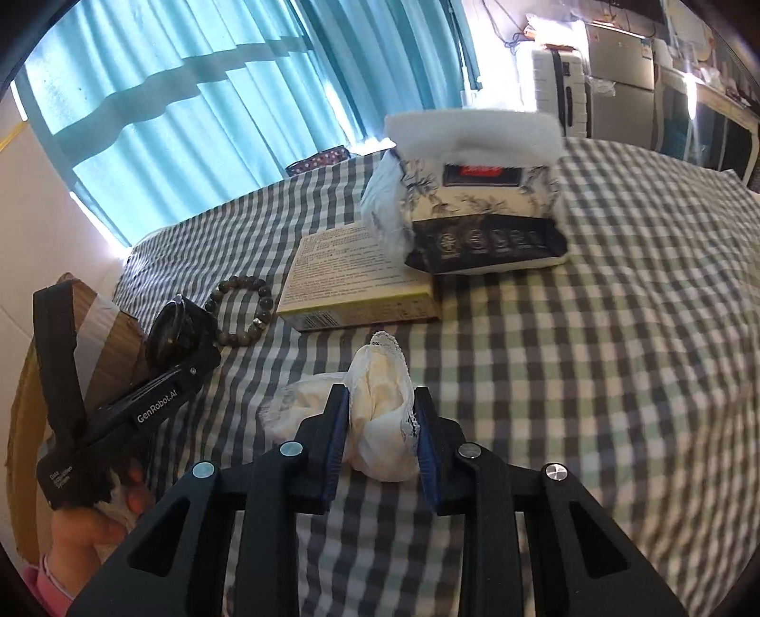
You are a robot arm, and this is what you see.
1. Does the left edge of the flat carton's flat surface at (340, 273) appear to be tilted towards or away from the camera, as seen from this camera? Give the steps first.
Normal (right, down, forward): [-0.37, -0.52, -0.77]
Result: Away
